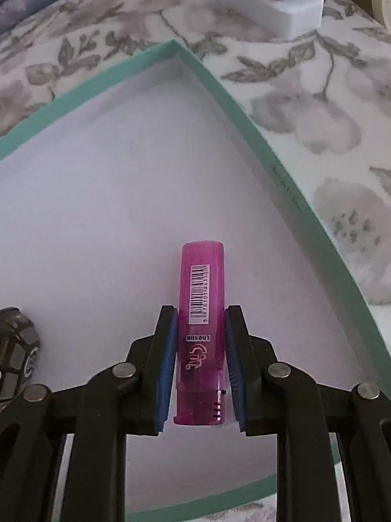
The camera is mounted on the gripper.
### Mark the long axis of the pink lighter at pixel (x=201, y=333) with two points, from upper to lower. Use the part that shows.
(x=201, y=241) and (x=201, y=425)

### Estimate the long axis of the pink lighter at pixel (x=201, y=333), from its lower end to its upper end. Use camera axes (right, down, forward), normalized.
[0.00, -0.94, 0.33]

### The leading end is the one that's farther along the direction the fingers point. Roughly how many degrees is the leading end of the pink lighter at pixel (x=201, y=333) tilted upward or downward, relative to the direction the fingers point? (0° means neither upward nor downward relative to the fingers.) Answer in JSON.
{"direction": "up", "degrees": 51}

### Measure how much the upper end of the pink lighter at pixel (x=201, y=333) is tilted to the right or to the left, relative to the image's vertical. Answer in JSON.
{"direction": "none", "degrees": 0}

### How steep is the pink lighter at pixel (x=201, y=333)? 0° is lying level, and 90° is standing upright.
9 deg

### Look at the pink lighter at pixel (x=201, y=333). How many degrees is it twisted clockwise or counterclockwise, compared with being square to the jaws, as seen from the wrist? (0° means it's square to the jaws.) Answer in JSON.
{"direction": "none", "degrees": 0}

